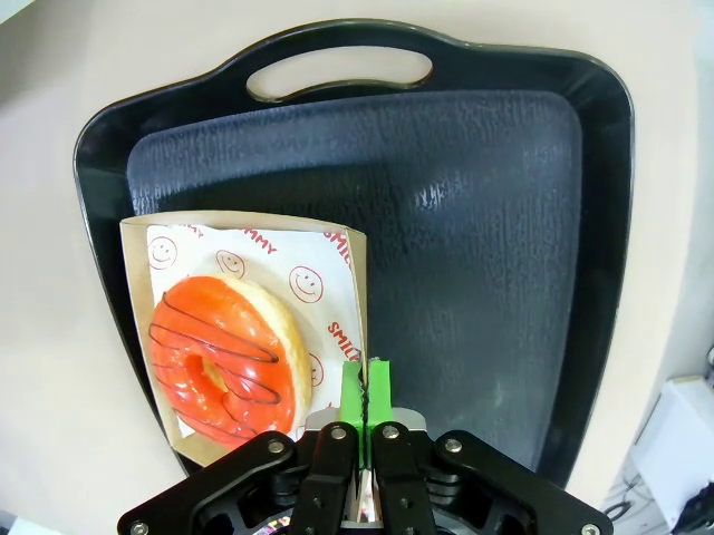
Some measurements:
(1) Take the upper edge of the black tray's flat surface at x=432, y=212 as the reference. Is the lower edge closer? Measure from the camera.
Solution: no
